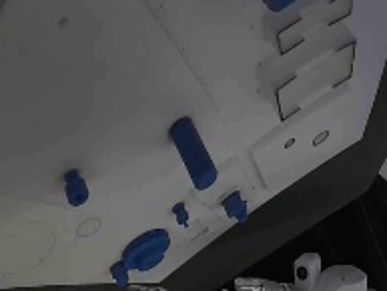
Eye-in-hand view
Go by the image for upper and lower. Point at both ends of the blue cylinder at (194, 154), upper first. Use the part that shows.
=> (178, 121) and (210, 186)
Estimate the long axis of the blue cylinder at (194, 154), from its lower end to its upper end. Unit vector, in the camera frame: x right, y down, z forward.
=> (-0.45, -0.74, 0.49)
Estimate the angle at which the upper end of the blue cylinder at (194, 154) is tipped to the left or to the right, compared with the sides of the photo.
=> 26 deg left
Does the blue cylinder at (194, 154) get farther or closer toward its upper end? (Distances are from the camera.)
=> Farther
